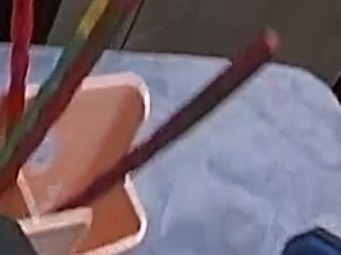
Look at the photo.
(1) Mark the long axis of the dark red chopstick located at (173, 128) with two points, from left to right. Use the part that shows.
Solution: (62, 212) and (277, 36)
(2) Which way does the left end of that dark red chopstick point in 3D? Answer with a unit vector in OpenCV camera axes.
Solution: (-0.69, 0.53, 0.49)
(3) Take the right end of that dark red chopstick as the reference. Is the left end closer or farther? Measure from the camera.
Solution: farther
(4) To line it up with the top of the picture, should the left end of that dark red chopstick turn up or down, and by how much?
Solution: turn it 39° up
